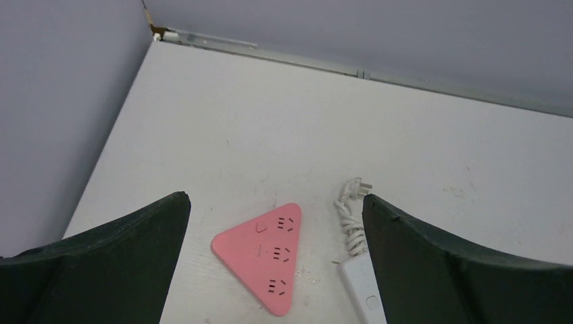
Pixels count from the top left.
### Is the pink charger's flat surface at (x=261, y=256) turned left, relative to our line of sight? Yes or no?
No.

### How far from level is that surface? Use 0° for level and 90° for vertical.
9°.

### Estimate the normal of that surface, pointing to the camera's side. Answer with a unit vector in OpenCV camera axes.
x=0.24, y=-0.38, z=-0.89

